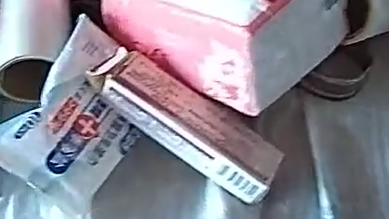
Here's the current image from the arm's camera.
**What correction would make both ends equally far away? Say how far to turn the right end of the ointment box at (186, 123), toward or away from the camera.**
0 degrees

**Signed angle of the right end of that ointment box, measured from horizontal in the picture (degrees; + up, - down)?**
-36

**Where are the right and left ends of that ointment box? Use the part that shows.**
(271, 187) and (100, 60)

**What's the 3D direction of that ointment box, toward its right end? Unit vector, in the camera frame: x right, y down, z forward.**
[0.81, 0.59, -0.01]

